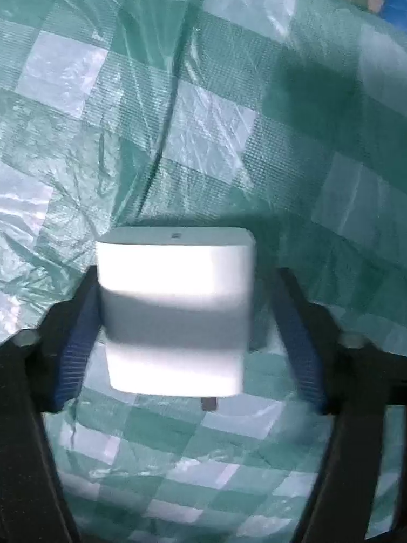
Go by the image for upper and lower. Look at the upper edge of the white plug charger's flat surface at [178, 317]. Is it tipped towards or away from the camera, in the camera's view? towards
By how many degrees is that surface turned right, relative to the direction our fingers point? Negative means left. -4
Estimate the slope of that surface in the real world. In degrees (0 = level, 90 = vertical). 1°
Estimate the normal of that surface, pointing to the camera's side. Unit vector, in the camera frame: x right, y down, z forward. (-0.01, 0.31, -0.95)
